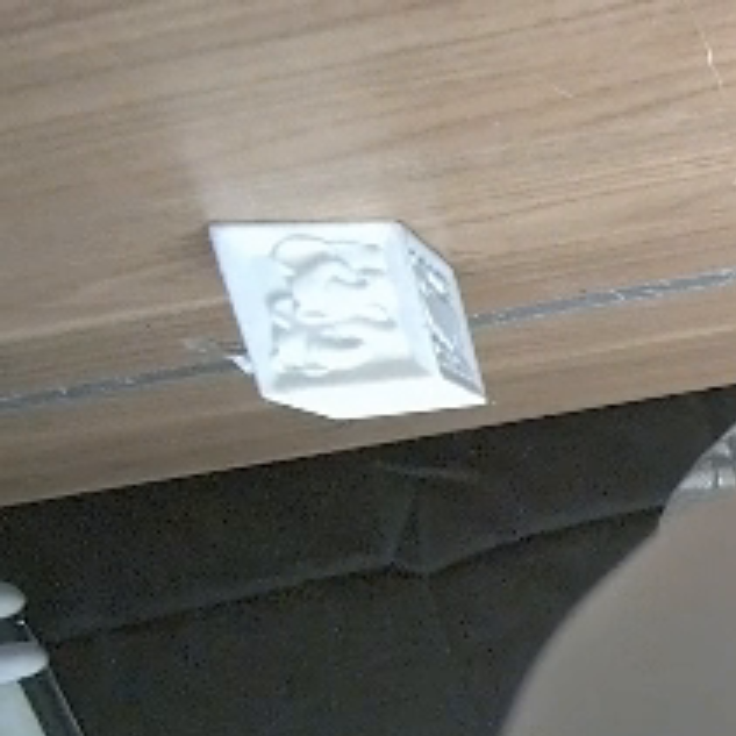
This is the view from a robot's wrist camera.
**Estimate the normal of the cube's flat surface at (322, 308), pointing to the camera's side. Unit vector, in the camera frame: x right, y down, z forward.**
x=-0.30, y=-0.10, z=-0.95

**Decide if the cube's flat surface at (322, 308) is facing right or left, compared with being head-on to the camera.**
Left

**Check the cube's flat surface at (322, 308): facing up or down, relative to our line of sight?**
Up

